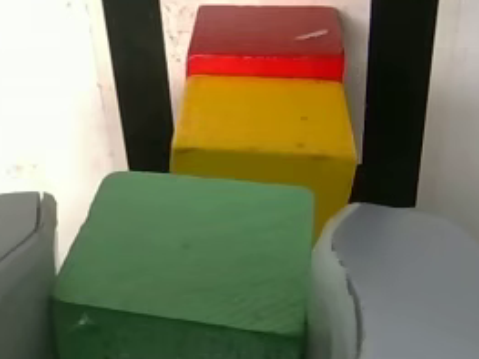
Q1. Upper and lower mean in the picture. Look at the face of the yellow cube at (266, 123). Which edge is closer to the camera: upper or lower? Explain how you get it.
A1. Normal (right, down, forward): (0.07, -0.84, -0.55)
Result: lower

